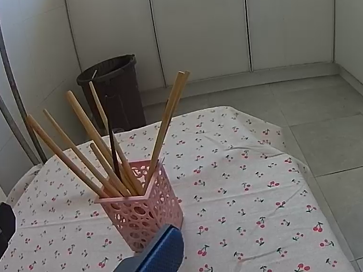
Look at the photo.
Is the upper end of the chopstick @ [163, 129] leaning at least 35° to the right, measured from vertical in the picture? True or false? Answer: False
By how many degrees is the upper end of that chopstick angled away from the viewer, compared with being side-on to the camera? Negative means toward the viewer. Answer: -15
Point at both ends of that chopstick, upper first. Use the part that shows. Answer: [184, 70] and [146, 190]
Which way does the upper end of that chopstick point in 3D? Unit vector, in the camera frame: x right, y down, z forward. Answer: (0.31, -0.92, -0.25)
